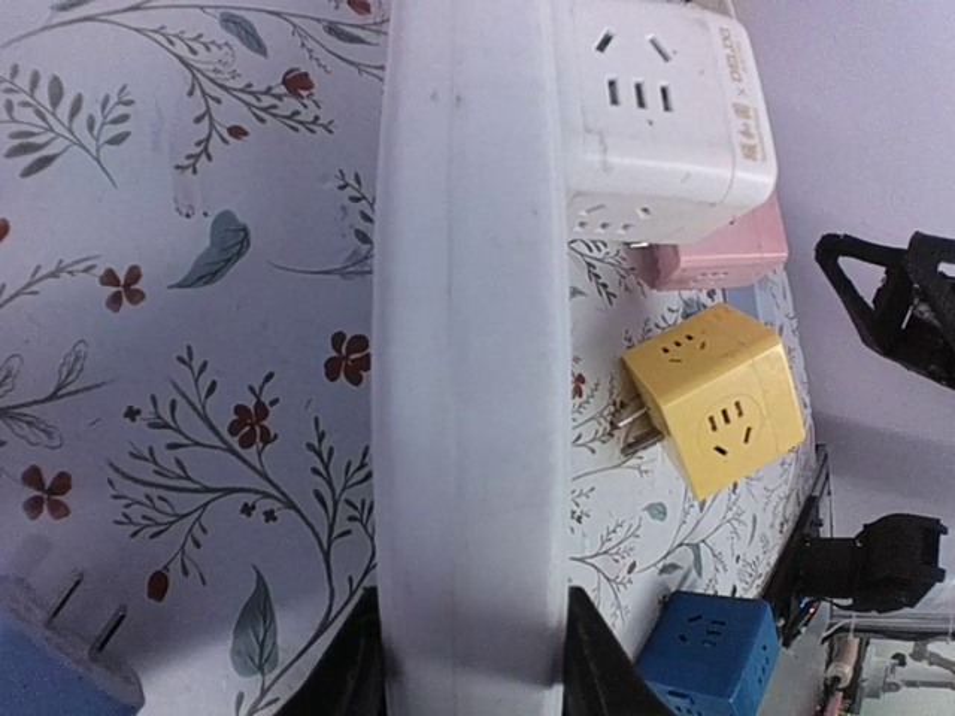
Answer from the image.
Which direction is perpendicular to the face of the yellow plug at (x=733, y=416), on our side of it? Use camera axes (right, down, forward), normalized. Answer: x=-0.02, y=0.32, z=-0.95
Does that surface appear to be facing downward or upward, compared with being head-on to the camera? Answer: Down.
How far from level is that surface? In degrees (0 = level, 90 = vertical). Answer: 49°.
